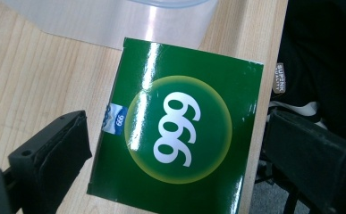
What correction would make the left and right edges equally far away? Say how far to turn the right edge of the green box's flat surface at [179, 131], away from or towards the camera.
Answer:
Turn it towards the camera by 4 deg.
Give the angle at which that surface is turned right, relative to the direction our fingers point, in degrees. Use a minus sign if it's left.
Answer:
-3
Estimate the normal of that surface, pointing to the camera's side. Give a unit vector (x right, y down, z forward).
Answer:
(0.04, -0.12, -0.99)
